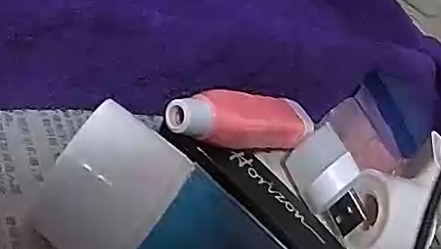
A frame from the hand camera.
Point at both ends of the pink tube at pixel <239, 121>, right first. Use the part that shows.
<313, 129> and <164, 114>
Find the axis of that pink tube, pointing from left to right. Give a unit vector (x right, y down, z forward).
x=0.56, y=0.04, z=0.83
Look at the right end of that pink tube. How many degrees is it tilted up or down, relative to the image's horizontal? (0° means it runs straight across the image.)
Down by 6 degrees
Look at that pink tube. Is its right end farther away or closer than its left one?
Farther away
